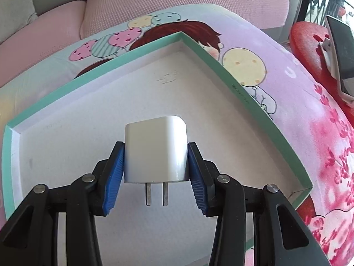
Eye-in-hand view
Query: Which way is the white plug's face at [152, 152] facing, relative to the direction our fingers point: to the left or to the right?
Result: left
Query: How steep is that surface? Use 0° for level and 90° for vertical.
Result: 14°
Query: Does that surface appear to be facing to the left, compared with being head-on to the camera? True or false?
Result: true
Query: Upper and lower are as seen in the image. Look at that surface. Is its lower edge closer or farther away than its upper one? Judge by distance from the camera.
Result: closer
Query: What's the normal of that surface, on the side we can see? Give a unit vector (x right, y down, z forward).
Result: x=-0.25, y=-0.24, z=-0.94
